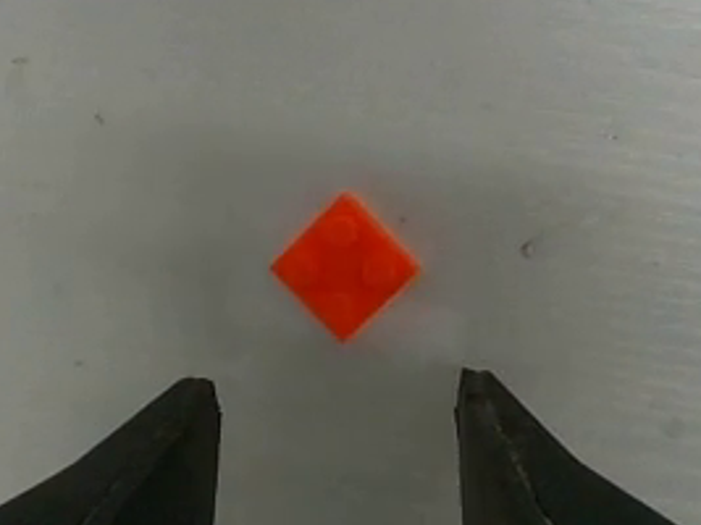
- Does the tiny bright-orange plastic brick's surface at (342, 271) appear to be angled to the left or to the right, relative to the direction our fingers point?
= To the left
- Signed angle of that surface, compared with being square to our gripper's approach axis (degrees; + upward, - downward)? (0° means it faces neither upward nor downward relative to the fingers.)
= 41
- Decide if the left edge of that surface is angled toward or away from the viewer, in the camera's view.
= Away from the viewer
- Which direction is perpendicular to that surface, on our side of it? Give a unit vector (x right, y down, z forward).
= (-0.23, 0.15, -0.96)
